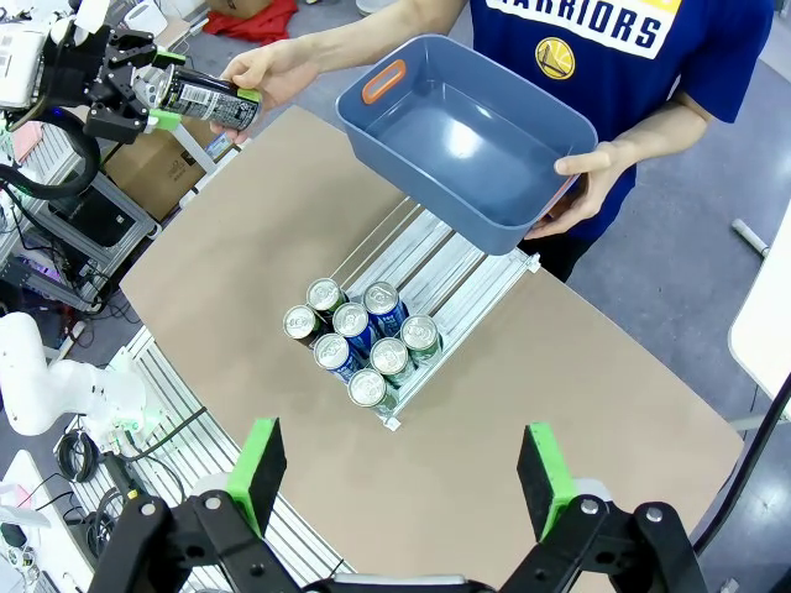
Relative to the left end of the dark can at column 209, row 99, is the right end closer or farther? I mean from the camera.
farther
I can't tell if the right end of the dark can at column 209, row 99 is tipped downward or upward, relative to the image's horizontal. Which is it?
down
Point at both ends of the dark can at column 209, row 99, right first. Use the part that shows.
column 258, row 114 and column 160, row 84
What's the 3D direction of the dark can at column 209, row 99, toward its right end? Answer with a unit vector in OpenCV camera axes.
x=0.62, y=0.04, z=0.78
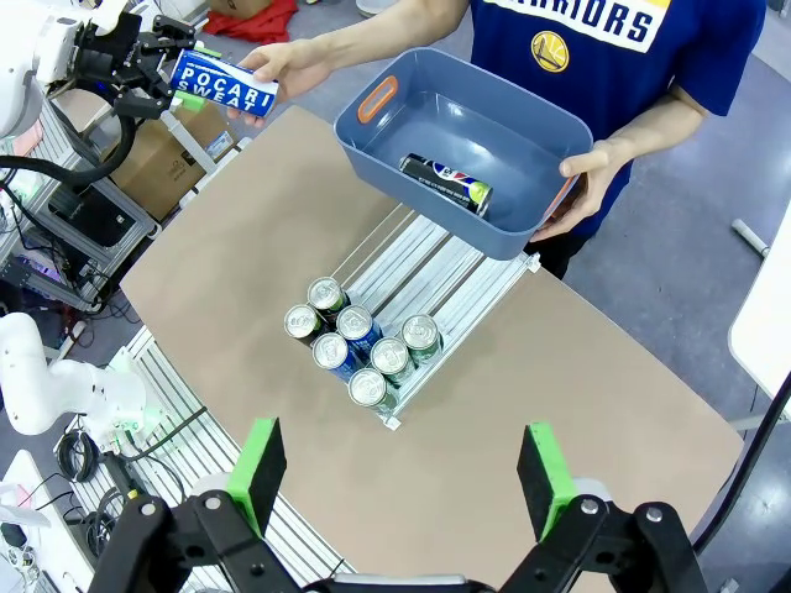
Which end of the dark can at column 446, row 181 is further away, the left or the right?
left
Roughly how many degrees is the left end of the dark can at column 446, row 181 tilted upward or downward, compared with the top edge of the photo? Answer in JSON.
{"direction": "up", "degrees": 26}
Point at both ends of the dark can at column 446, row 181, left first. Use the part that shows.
column 401, row 160 and column 490, row 202
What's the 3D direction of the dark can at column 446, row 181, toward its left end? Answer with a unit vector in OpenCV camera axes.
x=-0.83, y=-0.49, z=0.26
